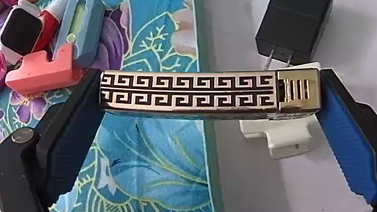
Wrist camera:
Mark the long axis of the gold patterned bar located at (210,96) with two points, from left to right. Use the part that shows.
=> (100,91) and (320,92)
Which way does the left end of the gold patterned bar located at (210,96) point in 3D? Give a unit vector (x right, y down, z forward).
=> [-0.99, -0.02, 0.12]
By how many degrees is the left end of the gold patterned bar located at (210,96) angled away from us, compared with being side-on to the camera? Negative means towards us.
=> 3
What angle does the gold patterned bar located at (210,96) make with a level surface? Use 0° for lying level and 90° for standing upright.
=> 8 deg
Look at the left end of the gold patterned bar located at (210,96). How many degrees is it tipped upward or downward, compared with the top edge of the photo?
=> 0 deg
